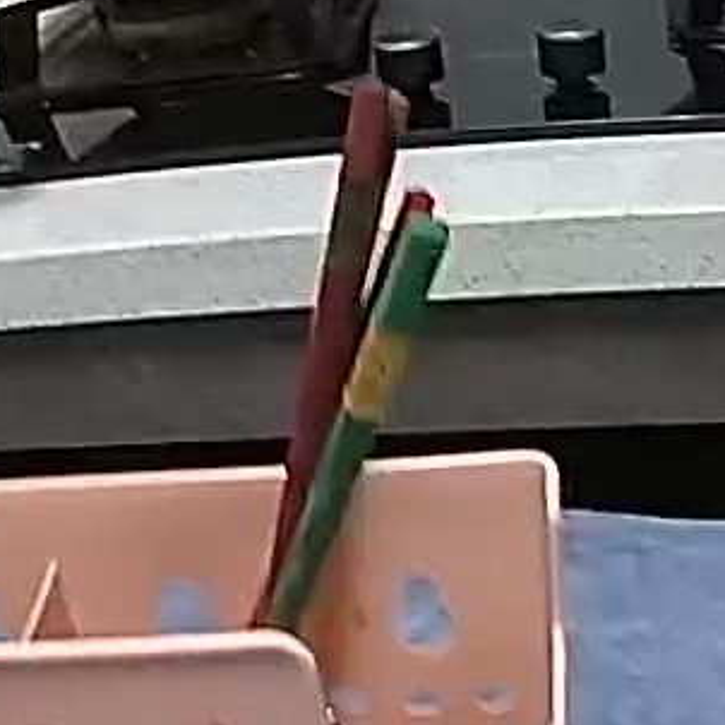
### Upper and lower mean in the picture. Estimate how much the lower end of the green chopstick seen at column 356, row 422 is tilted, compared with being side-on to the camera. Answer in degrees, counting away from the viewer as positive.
37

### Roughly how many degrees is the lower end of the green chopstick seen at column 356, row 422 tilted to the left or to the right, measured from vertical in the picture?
left by 20°

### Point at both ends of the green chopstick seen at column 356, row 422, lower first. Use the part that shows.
column 279, row 629 and column 432, row 215

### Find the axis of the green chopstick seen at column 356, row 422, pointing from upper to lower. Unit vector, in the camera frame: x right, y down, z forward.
[-0.28, 0.78, 0.55]

